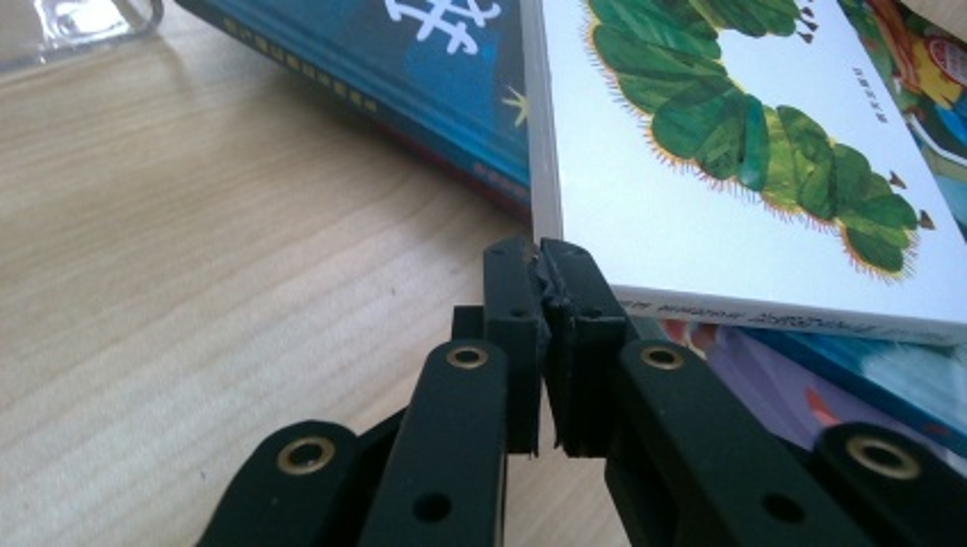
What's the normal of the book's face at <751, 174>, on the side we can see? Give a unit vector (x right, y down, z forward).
x=0.23, y=-0.40, z=-0.89
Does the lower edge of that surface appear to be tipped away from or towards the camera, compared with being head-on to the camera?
Towards the camera.
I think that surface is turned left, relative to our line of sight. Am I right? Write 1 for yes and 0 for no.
0
